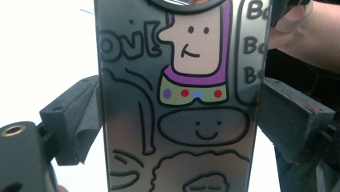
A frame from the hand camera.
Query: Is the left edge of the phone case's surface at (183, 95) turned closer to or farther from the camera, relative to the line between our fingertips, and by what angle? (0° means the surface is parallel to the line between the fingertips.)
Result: Closer by 3°
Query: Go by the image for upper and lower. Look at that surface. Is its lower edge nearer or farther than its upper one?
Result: Farther
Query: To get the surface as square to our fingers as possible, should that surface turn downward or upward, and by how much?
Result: Turn it down by 5°
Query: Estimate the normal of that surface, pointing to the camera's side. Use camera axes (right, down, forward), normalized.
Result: x=0.05, y=0.21, z=-0.98
